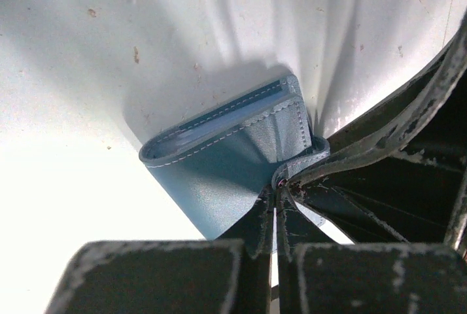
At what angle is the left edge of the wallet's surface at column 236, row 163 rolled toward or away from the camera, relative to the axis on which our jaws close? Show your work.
Normal (right, down, forward): x=0.26, y=0.54, z=-0.80
Line between the fingertips: x=0.99, y=-0.01, z=-0.16
Result: Toward the camera by 23 degrees
